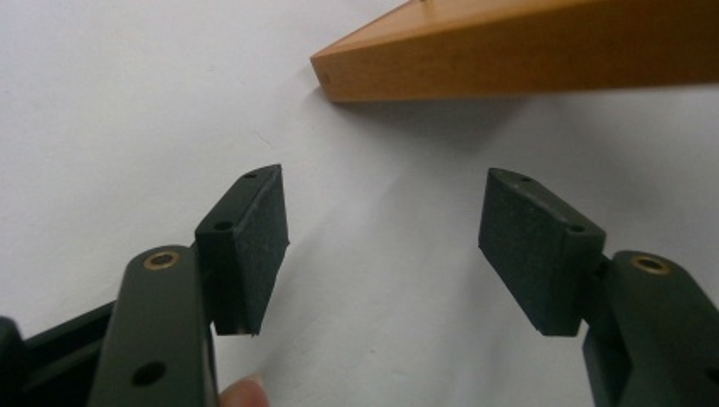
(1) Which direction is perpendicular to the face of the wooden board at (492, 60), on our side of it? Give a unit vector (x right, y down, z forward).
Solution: [-0.73, 0.55, -0.41]
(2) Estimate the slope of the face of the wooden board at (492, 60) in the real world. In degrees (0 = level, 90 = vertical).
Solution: 90°.
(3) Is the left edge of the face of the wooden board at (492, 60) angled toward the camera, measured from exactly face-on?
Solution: No.
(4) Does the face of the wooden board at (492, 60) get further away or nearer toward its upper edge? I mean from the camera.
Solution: Nearer.
